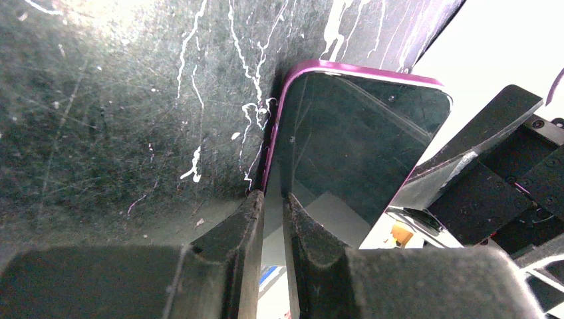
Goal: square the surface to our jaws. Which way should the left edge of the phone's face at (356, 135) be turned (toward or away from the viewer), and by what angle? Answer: Turn it away from the viewer by 1°
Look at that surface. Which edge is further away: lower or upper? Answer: Lower
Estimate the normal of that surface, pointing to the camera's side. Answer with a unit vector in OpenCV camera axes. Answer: [0.03, 0.67, -0.74]
